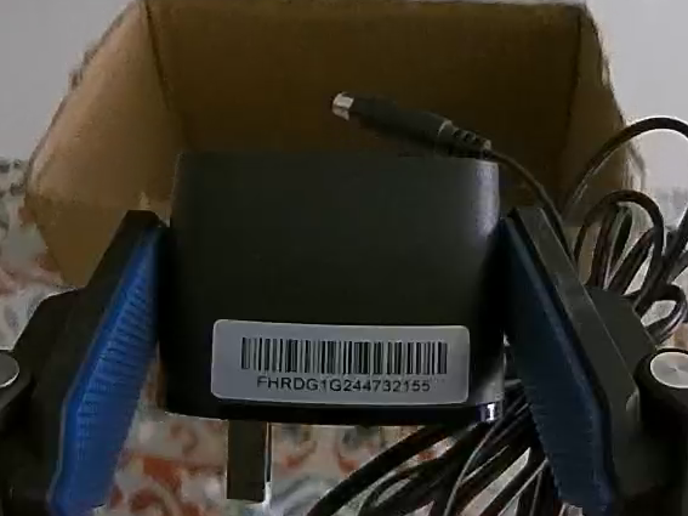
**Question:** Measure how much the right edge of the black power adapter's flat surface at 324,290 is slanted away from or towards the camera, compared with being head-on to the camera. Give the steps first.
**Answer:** Normal (right, down, forward): (0.04, -0.09, -1.00)
Result: Away by 1 degree

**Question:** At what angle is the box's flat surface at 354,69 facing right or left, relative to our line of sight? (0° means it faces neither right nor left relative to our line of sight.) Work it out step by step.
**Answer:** Normal (right, down, forward): (-0.15, 0.79, -0.60)
Result: Left by 10 degrees

